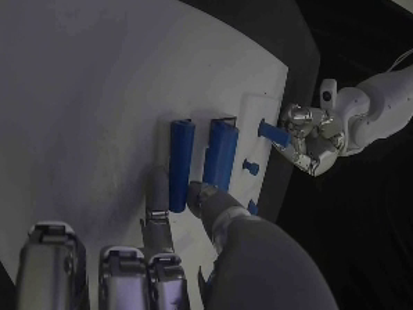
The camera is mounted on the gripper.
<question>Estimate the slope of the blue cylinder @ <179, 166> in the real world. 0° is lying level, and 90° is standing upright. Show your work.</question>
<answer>Ends: upper <183, 119>; lower <176, 212>
Axis, lower to upper (right, down, forward): [0.13, -0.97, -0.19]
Up: [0.78, 0.30, -0.55]
Result: 5°</answer>
